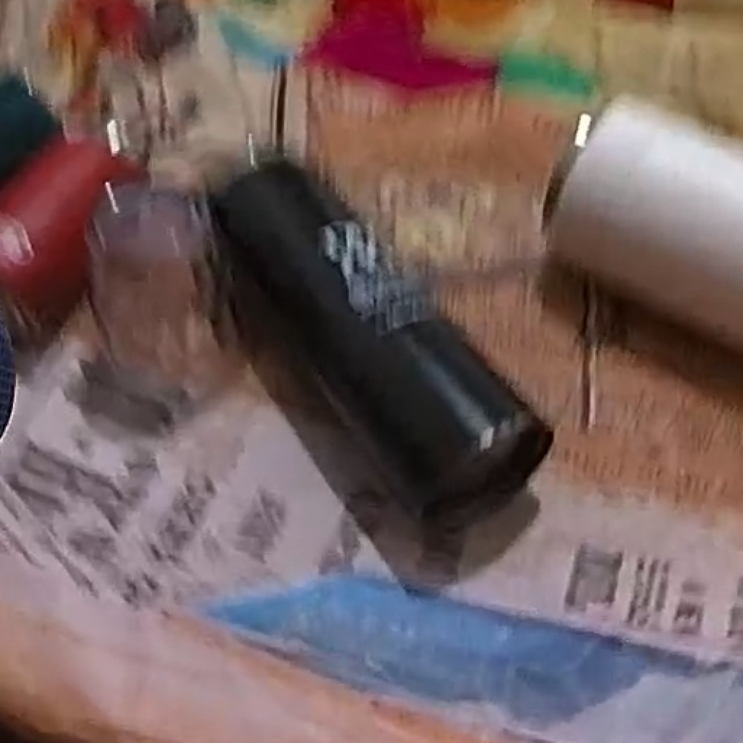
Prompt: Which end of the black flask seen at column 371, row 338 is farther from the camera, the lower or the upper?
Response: Upper.

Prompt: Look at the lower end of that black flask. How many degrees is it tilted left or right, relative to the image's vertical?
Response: 37° right.

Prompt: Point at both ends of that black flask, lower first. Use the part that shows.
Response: column 499, row 505 and column 248, row 166

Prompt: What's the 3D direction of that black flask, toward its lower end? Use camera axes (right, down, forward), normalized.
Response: (0.51, 0.72, -0.46)

